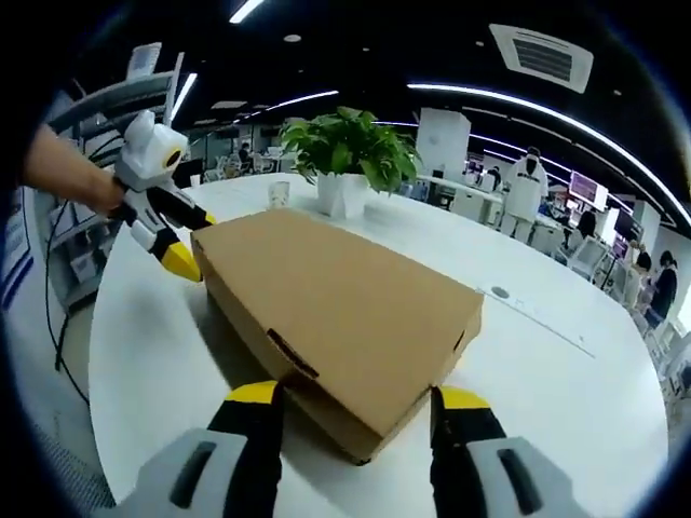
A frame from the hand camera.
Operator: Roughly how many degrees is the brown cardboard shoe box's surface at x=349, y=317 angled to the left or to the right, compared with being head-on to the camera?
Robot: Right by 4 deg.
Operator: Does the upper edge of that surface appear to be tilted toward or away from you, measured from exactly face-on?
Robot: Away.
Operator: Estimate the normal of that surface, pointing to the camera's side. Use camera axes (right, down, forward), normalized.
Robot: x=0.04, y=-0.85, z=-0.52
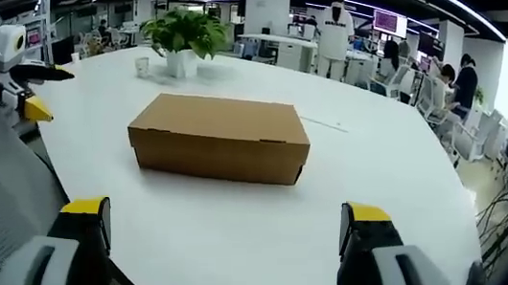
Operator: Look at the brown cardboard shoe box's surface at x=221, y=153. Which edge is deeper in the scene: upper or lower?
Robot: Lower.
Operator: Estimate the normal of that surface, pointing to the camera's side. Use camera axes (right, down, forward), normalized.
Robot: x=0.01, y=0.59, z=-0.81
